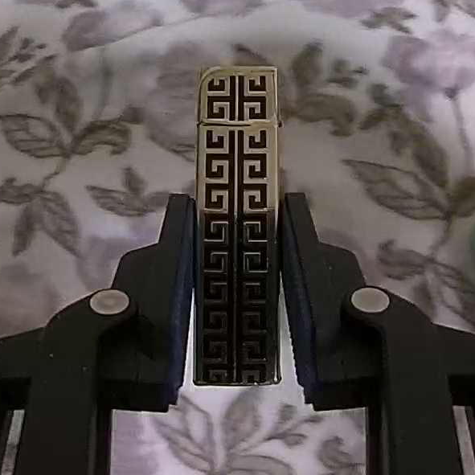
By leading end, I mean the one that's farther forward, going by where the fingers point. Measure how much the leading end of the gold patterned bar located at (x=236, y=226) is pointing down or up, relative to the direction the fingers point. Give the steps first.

Ends: upper (x=237, y=67); lower (x=234, y=385)
Axis, lower to upper (right, down, forward): (0.01, -1.00, 0.00)
Fingers: (-0.02, -0.55, 0.83)
Result: 57° up

